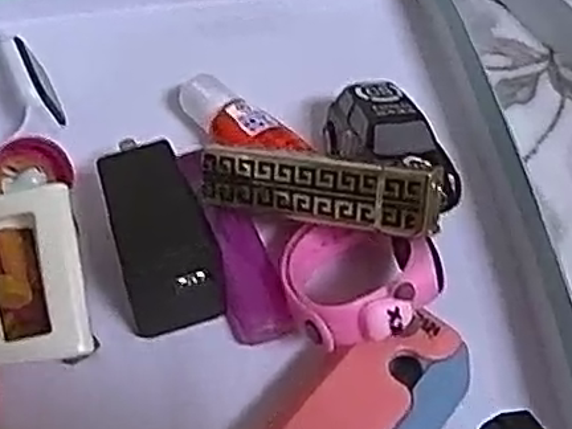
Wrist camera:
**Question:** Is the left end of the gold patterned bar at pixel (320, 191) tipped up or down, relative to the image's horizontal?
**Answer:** Up

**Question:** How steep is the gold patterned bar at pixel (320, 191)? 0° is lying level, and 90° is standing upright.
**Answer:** 16°

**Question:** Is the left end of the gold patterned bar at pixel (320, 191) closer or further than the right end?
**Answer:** Further

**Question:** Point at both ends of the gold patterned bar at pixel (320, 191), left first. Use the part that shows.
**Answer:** (193, 171) and (447, 211)

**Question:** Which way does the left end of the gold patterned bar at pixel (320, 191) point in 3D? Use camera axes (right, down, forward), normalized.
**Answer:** [-0.89, -0.16, 0.42]

